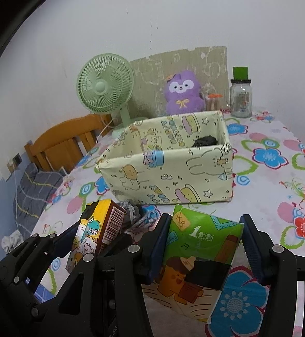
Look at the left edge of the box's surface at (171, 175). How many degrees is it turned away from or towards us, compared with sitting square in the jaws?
towards by 2 degrees

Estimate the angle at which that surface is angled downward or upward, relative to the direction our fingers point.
down by 25 degrees

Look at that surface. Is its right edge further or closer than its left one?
closer

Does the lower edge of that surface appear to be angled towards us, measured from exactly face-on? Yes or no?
no

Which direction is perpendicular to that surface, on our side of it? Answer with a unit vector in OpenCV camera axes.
x=-0.22, y=0.60, z=-0.77

